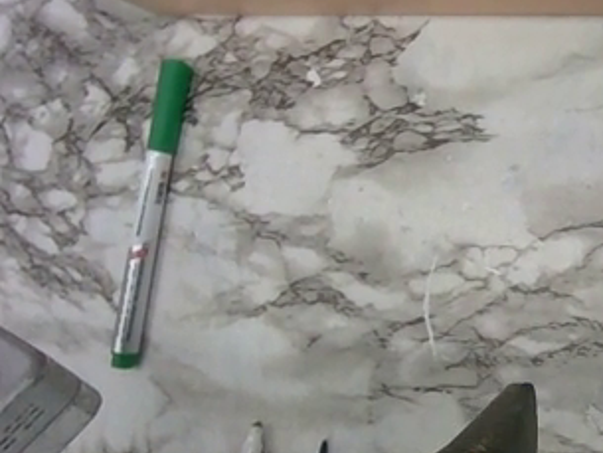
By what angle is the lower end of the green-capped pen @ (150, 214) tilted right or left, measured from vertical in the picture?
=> Left by 10°
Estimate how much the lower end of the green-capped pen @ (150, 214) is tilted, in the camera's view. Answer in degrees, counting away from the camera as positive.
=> 2
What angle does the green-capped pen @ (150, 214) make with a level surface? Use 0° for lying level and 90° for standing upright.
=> 1°
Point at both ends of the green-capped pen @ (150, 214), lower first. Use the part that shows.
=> (123, 368) and (177, 59)
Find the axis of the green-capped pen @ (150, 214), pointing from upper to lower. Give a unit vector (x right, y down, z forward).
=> [-0.18, 0.98, 0.02]
